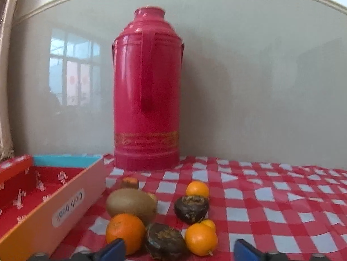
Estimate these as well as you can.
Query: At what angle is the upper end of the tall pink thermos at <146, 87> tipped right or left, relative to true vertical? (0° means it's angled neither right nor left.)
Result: Left by 1 degree.
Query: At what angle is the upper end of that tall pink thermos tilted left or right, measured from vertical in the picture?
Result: 0 degrees.
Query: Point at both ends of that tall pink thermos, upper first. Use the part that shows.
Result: <148, 6> and <147, 171>
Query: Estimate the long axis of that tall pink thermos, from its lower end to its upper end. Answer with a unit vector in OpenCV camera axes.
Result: x=0.01, y=-0.98, z=-0.19
